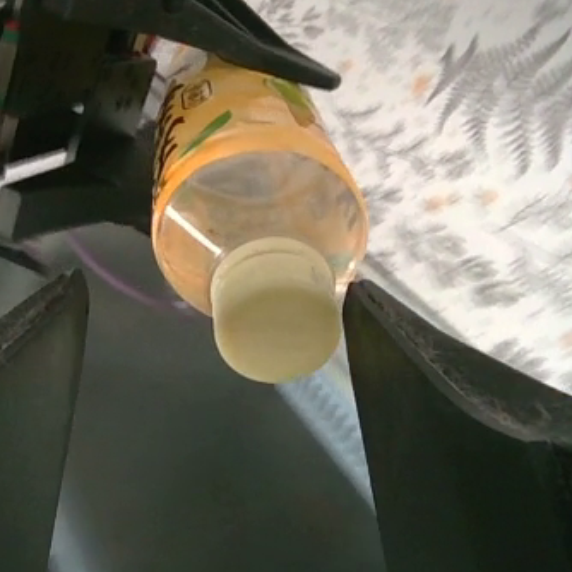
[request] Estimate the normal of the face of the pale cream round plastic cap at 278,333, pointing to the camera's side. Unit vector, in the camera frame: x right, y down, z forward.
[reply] x=0.08, y=0.36, z=-0.93
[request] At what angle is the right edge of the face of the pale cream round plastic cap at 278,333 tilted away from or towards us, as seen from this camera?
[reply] 4° away from us
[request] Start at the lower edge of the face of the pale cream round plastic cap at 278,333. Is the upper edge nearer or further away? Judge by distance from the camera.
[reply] nearer
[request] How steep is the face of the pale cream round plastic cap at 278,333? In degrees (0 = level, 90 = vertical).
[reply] 52°
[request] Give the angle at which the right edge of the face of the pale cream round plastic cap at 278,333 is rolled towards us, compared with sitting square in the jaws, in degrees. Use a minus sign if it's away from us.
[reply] 0
